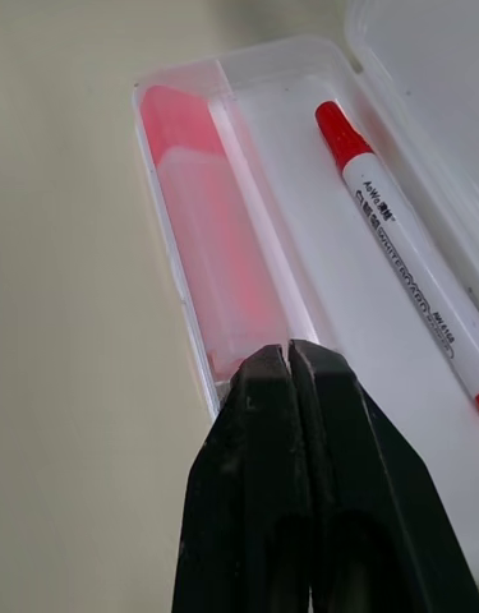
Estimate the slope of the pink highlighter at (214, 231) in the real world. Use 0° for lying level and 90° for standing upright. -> 4 degrees.
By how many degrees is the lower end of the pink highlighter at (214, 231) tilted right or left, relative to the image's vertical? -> 18 degrees right.
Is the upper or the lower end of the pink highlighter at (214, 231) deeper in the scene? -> The upper end.
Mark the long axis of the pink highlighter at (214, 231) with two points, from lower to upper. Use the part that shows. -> (259, 368) and (164, 83)
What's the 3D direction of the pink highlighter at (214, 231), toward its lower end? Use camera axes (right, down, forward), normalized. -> (0.29, 0.87, -0.39)
